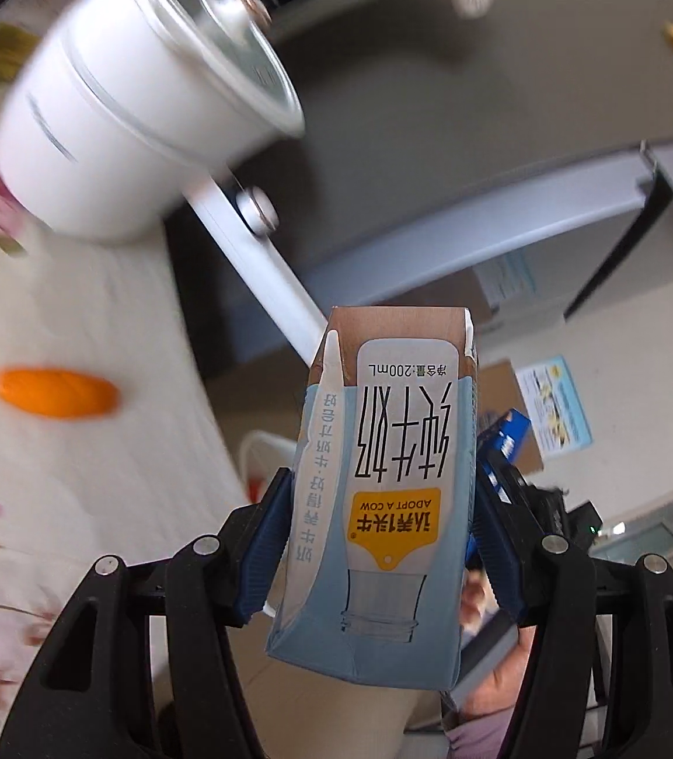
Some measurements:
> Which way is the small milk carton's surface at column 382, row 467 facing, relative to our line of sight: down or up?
Up.
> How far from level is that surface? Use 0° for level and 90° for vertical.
72°.
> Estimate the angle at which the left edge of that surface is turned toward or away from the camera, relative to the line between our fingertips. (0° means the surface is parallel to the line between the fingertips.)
Away by 7°.
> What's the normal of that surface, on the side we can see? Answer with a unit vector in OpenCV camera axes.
(-0.22, -0.39, -0.89)
